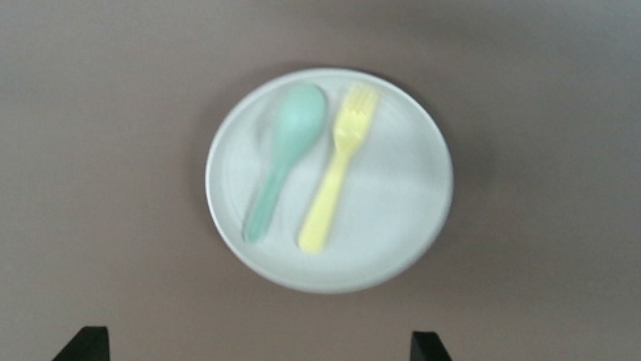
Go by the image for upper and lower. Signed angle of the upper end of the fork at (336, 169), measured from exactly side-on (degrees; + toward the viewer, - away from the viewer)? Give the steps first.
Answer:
Ends: upper (365, 85); lower (308, 252)
Axis, lower to upper (right, down, forward): x=0.29, y=-0.87, z=-0.41
Result: 23
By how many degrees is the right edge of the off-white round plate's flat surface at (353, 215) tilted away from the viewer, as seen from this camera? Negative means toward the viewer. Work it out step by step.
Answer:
Normal (right, down, forward): x=0.02, y=0.43, z=-0.90
Result: 5
